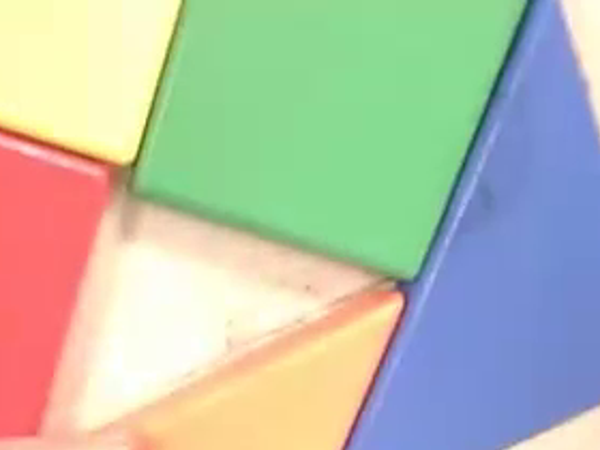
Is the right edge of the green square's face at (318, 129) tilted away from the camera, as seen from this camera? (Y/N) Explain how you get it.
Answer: Normal (right, down, forward): x=0.22, y=0.04, z=-0.97
Result: Y
